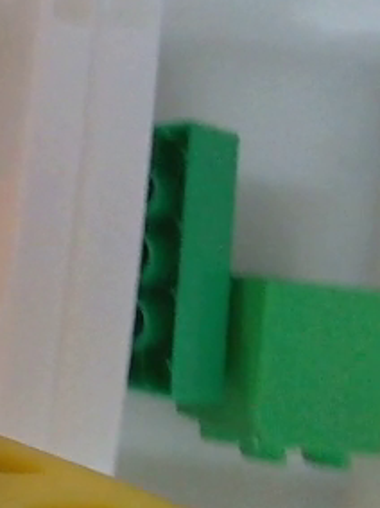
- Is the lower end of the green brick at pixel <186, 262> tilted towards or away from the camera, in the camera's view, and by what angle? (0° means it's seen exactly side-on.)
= Away by 1 degree
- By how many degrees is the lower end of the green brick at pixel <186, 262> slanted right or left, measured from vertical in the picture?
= Left by 4 degrees
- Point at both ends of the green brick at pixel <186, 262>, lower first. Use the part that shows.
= <176, 404> and <195, 122>
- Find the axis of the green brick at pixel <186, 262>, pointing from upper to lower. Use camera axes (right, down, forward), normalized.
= (-0.07, 1.00, 0.00)
